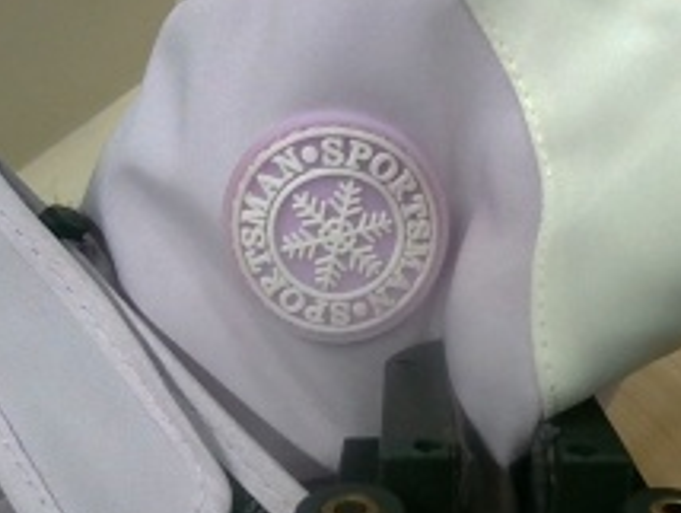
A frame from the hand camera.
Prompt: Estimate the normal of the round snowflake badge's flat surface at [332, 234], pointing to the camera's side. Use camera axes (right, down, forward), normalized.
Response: [-0.02, 0.13, -0.99]

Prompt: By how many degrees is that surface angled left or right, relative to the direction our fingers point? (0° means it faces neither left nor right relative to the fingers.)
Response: 4° right

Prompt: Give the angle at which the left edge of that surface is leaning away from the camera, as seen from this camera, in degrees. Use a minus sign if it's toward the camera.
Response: 2

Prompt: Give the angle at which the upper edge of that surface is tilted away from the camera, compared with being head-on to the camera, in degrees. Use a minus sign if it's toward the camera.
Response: -6

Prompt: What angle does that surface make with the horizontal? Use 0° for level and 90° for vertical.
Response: 50°

